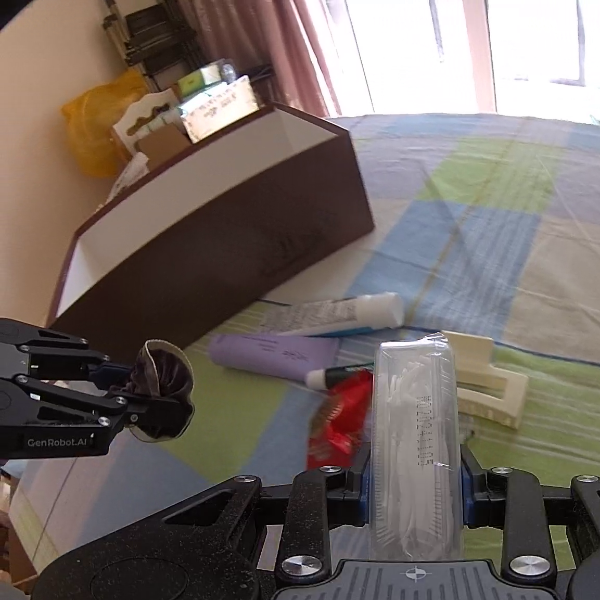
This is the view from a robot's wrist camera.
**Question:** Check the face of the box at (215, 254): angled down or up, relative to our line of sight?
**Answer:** Down.

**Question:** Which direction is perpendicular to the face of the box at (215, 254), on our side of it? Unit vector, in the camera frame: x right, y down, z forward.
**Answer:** [0.36, 0.54, -0.76]

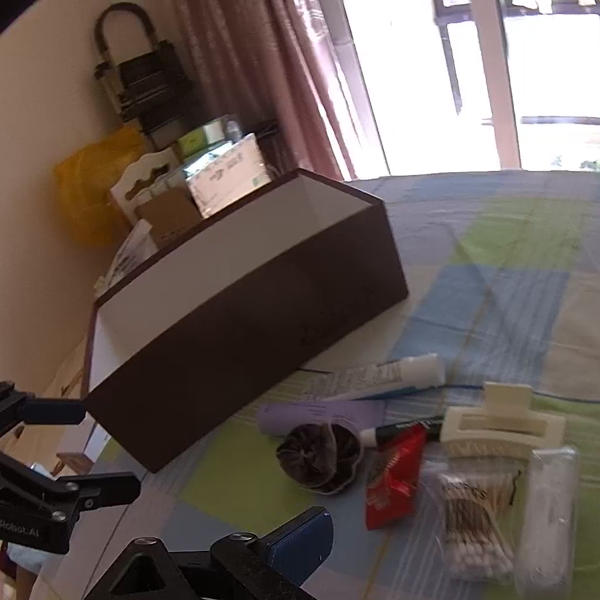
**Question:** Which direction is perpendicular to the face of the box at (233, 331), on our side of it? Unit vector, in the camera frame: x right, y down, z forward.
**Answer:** [0.35, 0.38, -0.86]

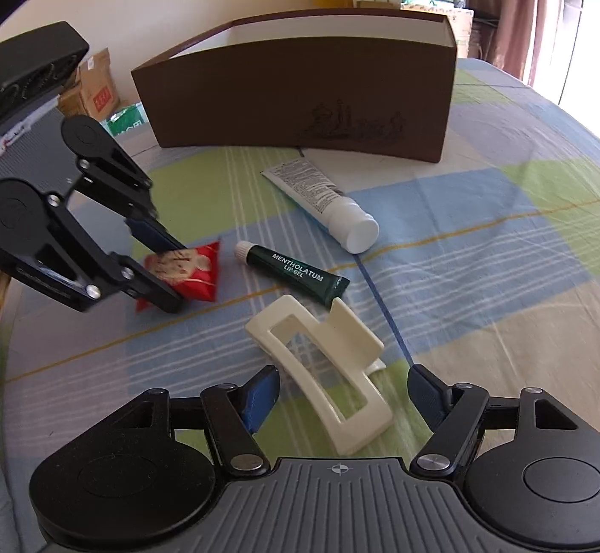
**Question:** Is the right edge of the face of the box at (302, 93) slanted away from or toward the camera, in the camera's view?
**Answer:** Toward.

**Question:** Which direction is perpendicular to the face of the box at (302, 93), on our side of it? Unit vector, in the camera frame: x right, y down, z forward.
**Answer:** [-0.32, 0.80, -0.50]

